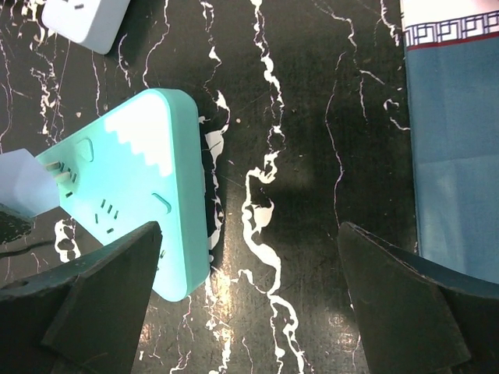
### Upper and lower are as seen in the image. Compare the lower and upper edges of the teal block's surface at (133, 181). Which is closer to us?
The upper edge

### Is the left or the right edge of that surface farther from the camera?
The left edge

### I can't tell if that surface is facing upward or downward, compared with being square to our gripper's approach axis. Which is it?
Upward

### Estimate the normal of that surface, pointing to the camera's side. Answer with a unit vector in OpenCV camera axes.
(-0.34, 0.20, -0.92)

